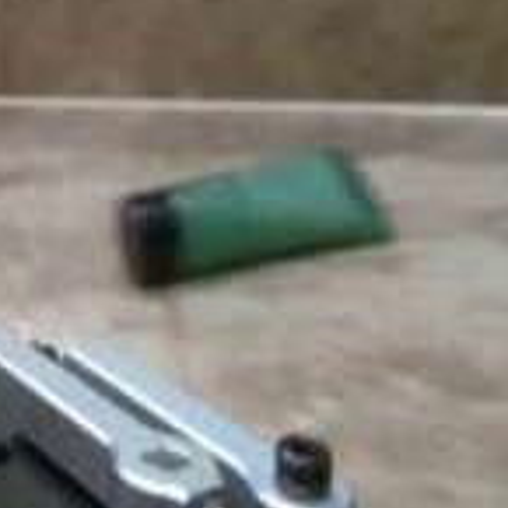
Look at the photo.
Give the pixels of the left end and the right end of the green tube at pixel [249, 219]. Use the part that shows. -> [123, 250] and [383, 187]
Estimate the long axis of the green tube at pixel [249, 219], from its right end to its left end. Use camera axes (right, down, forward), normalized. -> [-0.89, 0.20, -0.41]
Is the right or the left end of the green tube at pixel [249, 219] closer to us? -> Left.
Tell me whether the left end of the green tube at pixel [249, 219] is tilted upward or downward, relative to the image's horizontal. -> Down.
